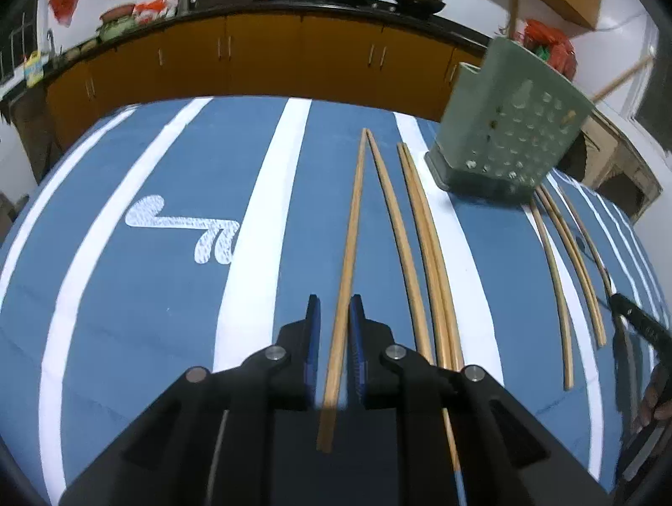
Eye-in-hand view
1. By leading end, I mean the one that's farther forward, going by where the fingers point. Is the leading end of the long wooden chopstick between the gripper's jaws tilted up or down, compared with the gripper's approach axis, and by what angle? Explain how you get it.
Ends: upper (364, 128); lower (321, 451)
Axis, lower to upper (right, down, forward): x=0.13, y=-0.80, z=0.58
Fingers: x=-0.01, y=-0.31, z=0.95
Result: up by 36 degrees
